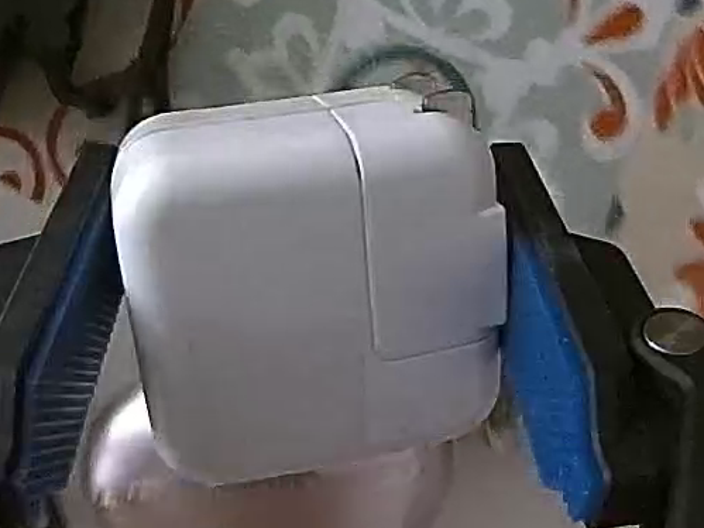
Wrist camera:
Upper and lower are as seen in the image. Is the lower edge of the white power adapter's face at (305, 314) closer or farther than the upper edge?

farther

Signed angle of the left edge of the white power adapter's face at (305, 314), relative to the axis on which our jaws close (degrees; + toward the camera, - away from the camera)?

10

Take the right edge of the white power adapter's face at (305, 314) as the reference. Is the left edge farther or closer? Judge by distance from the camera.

closer

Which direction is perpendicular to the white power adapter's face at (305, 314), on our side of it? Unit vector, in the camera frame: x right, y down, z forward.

x=0.23, y=0.29, z=-0.93

